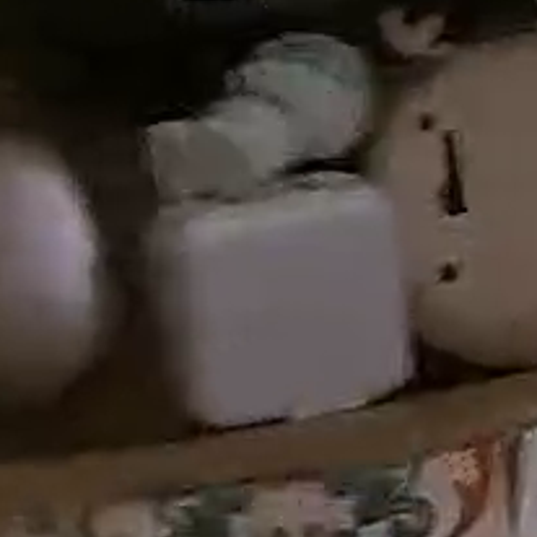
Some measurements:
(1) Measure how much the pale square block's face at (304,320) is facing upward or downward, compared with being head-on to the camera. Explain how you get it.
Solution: Normal (right, down, forward): x=0.31, y=0.14, z=-0.94
Result: Downward by 10 degrees.
